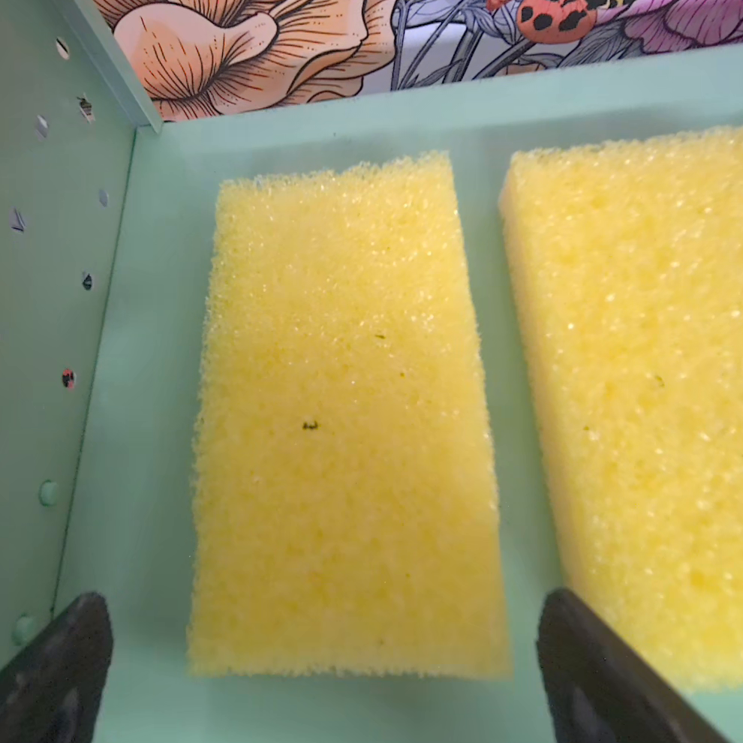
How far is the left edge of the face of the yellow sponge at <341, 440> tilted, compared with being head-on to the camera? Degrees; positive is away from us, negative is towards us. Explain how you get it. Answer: Normal (right, down, forward): [-0.05, -0.31, -0.95]
Result: 6
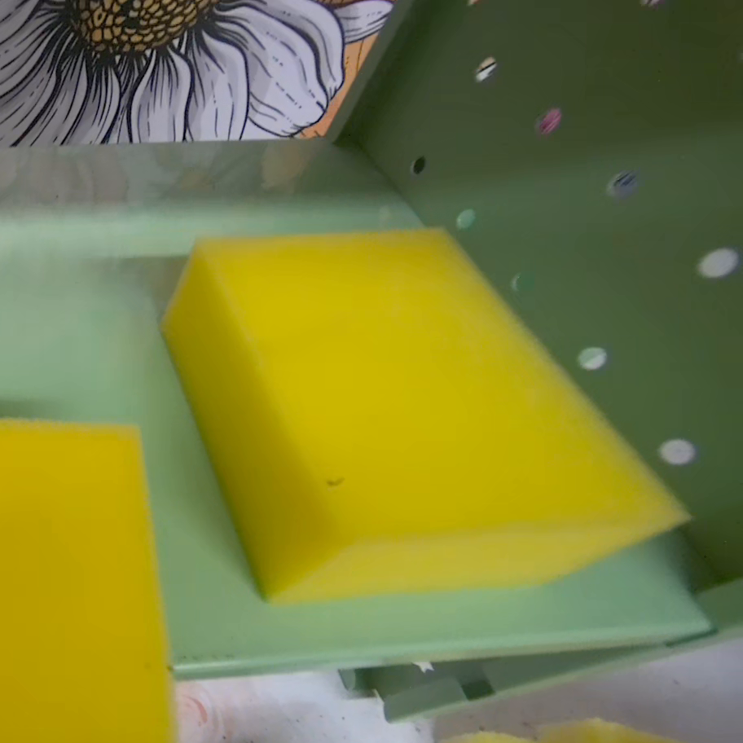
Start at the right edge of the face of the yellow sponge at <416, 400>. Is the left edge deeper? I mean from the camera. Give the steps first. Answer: Normal (right, down, forward): [0.51, -0.62, -0.60]
Result: Nope
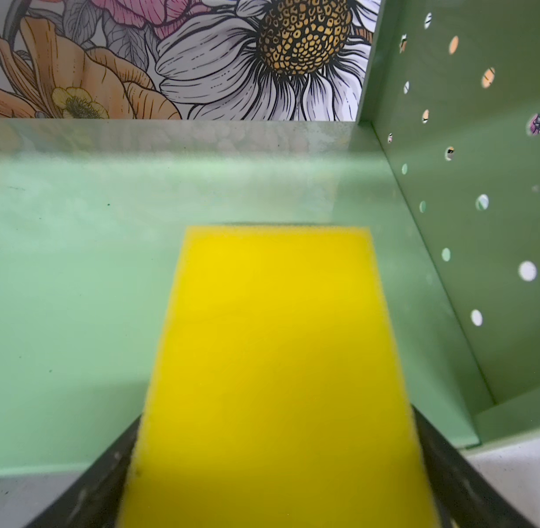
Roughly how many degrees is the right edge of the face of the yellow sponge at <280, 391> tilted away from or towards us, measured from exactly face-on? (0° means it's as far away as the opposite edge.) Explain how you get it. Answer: Normal (right, down, forward): [0.00, -0.61, -0.79]
Result: 2° away
